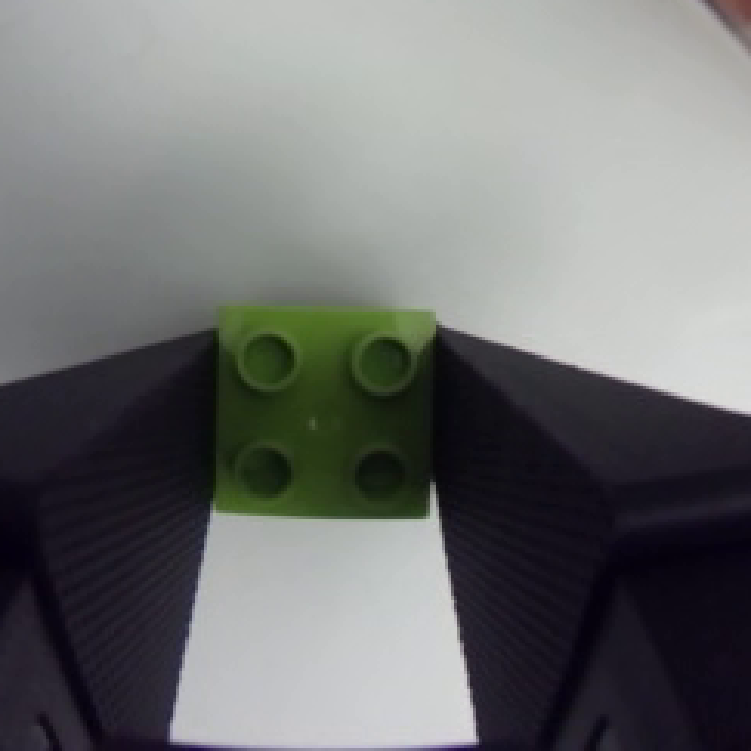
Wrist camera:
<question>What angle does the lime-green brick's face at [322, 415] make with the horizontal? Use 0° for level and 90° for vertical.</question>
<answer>4 degrees</answer>
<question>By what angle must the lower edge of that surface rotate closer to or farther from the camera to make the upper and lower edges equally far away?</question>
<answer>Turn it 12 degrees closer to the camera</answer>
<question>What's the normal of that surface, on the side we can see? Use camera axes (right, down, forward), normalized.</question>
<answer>(0.04, 0.15, -0.99)</answer>
